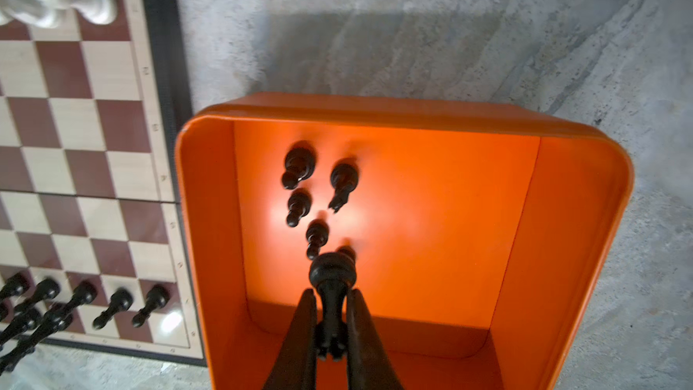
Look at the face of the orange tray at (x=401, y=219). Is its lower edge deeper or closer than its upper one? deeper
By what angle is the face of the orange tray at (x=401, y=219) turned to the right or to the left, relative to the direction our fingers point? to the left by 7°
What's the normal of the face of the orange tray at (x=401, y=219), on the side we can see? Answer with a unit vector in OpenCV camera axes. x=-0.05, y=0.44, z=-0.89
